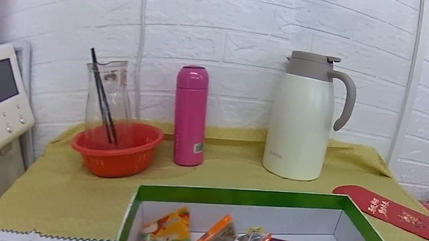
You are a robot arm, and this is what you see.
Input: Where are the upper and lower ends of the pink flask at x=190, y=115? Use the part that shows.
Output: x=194, y=65 and x=187, y=166
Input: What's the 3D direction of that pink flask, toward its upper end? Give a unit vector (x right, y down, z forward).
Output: [0.08, -0.98, -0.20]
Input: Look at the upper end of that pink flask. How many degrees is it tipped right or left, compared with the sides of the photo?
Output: right by 4°
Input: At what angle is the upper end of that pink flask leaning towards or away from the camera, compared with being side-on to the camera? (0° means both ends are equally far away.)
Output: towards by 11°
